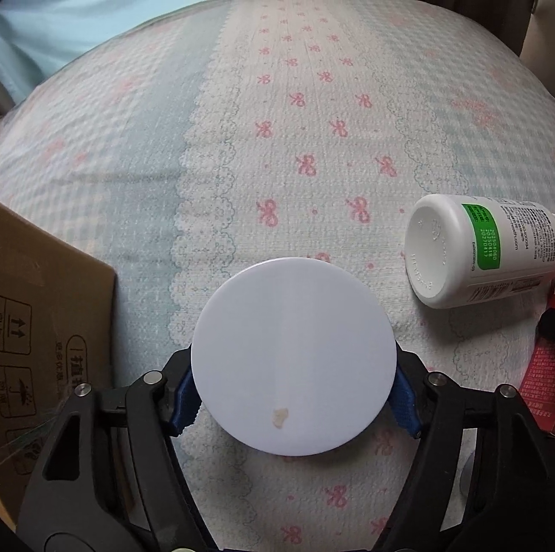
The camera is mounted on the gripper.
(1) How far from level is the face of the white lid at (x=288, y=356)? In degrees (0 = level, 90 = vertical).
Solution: 3°
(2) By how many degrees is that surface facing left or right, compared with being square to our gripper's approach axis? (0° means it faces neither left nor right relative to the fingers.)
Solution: 1° left
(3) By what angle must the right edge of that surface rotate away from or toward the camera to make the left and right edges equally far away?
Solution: Turn it 2° away from the camera
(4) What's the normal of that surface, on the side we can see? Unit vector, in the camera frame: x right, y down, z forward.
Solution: (-0.07, -0.27, -0.96)
